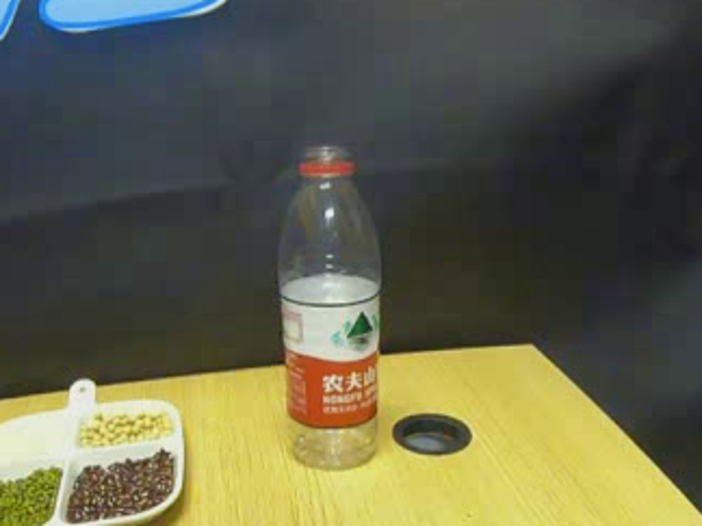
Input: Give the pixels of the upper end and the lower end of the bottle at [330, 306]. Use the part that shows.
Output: [327, 146] and [329, 468]
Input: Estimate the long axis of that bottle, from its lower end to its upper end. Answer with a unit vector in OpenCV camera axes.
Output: [0.00, -1.00, -0.01]
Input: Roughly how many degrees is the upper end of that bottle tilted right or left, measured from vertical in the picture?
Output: 0 degrees
